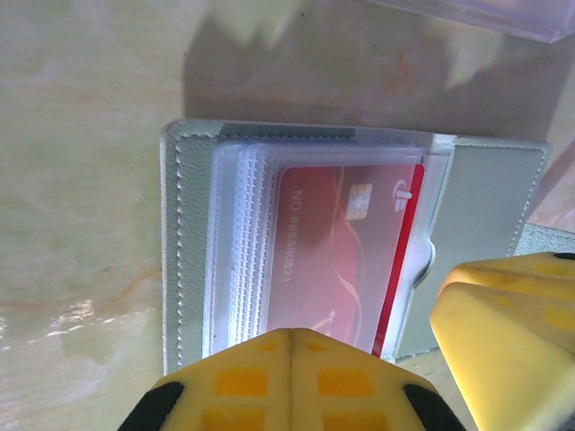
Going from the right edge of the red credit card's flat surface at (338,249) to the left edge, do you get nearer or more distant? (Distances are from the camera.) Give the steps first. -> Normal (right, down, forward): (0.48, 0.36, -0.80)
Result: nearer
